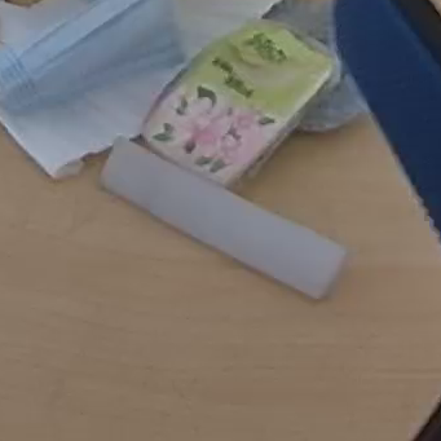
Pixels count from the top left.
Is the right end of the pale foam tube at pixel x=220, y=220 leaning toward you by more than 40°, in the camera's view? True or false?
false
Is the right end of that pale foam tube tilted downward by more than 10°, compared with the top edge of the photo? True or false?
true
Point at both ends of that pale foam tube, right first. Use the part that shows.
x=337, y=277 and x=105, y=157
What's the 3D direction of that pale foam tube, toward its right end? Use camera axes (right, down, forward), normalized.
(0.83, 0.48, -0.30)
